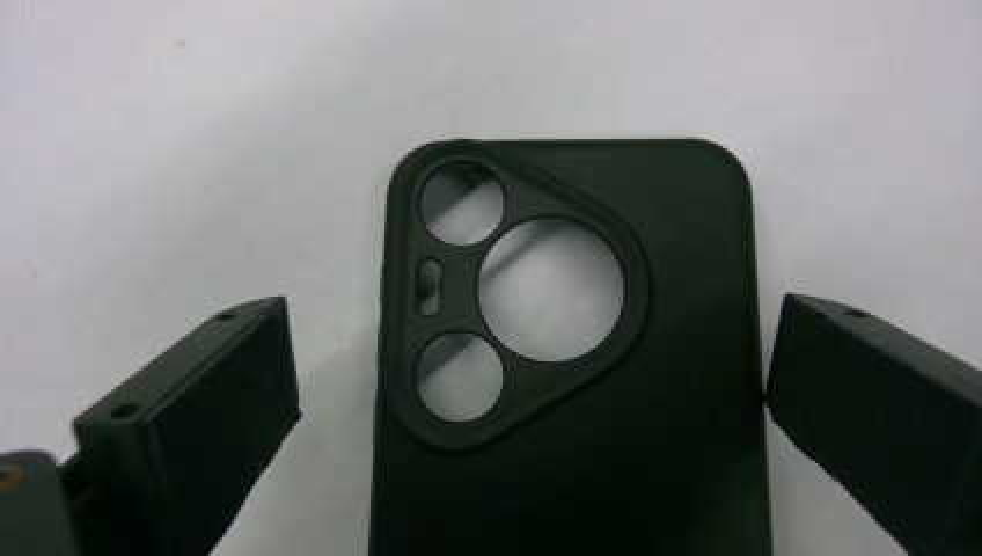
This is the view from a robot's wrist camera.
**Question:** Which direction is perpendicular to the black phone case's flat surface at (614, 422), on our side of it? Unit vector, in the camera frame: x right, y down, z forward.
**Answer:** x=-0.06, y=-0.16, z=-0.99

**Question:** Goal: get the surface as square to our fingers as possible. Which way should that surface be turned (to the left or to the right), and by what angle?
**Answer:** Turn it right by 4°

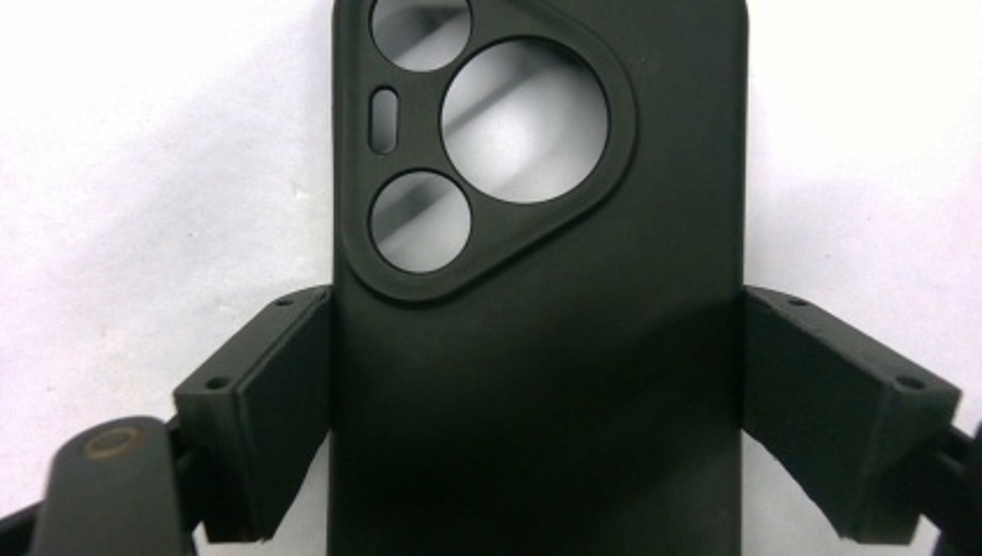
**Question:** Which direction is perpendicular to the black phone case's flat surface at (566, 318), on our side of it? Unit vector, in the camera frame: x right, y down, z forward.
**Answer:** x=-0.02, y=0.03, z=-1.00

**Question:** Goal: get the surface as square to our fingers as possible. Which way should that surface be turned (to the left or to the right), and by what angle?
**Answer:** Turn it right by 1°

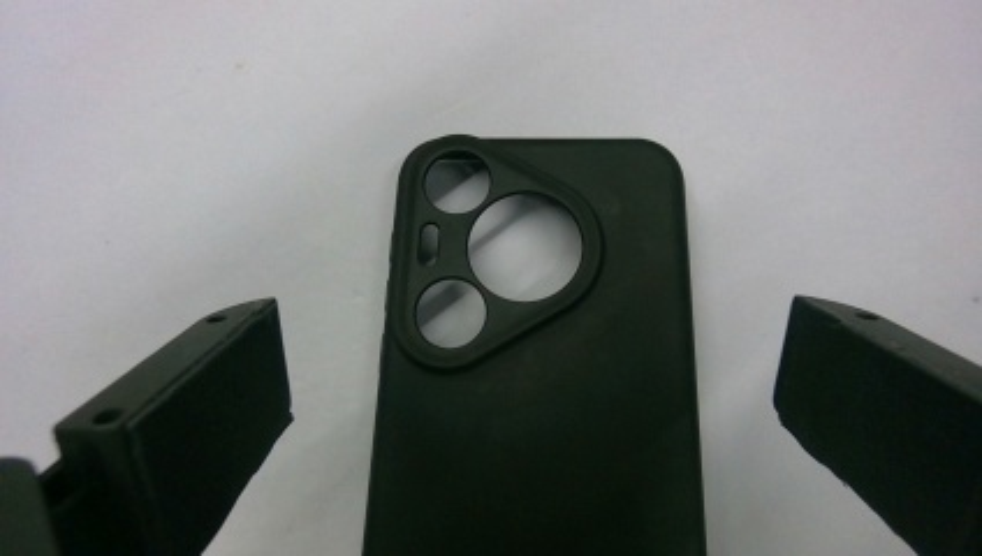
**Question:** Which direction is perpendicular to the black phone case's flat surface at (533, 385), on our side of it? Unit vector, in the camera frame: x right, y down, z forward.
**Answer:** x=-0.07, y=-0.27, z=-0.96

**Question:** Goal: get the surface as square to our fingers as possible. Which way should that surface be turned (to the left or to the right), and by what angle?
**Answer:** Turn it right by 5°

